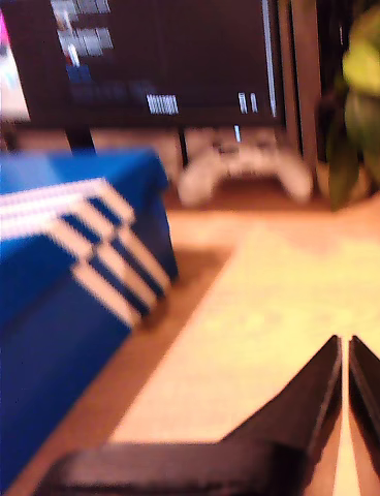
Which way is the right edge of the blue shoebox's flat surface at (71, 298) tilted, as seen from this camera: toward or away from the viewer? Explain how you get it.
Normal (right, down, forward): (0.91, 0.10, -0.40)
Result: Away.
